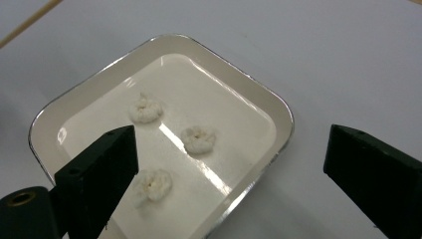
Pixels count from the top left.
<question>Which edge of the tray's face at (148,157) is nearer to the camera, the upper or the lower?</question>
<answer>the lower edge</answer>
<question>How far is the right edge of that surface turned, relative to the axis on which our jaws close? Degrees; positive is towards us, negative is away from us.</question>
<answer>3</answer>
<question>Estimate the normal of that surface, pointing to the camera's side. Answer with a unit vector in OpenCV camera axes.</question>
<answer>x=-0.04, y=-0.52, z=-0.86</answer>
